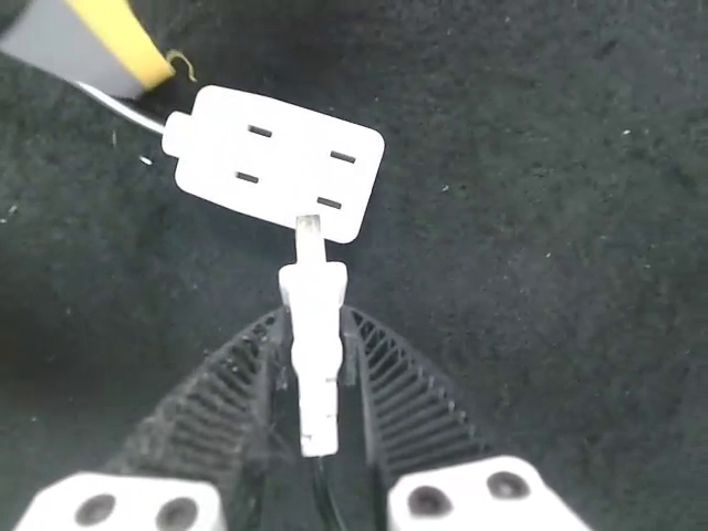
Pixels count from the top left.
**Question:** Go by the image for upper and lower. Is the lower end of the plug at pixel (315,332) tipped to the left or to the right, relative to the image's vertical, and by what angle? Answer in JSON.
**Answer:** {"direction": "right", "degrees": 4}

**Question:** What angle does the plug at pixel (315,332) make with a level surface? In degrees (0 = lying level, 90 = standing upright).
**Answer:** 25°

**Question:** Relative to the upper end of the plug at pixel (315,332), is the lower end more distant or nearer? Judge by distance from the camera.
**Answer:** nearer

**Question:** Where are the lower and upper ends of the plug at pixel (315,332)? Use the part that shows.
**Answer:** (323,456) and (307,217)

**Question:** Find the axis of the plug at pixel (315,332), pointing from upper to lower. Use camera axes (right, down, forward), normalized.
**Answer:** (0.09, 0.95, -0.30)

